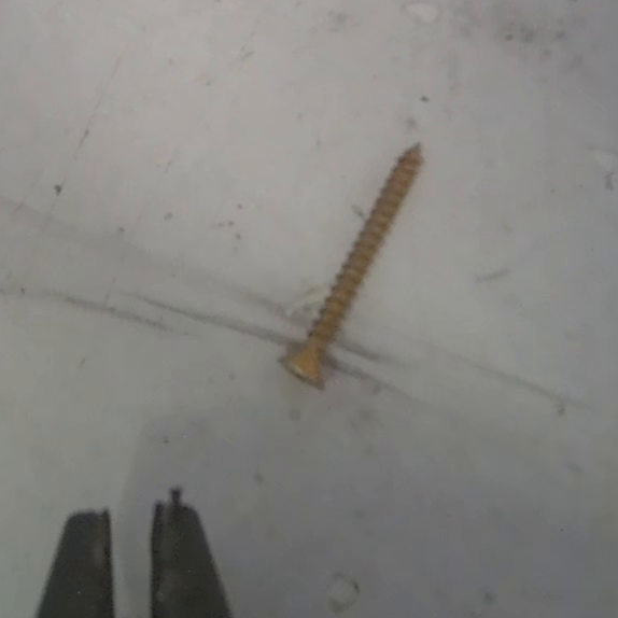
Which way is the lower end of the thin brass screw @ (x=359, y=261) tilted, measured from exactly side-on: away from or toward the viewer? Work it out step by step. Ends: lower (x=299, y=377); upper (x=418, y=144)
Axis, upper to lower (right, down, forward): [-0.49, 0.85, -0.19]
Result: toward
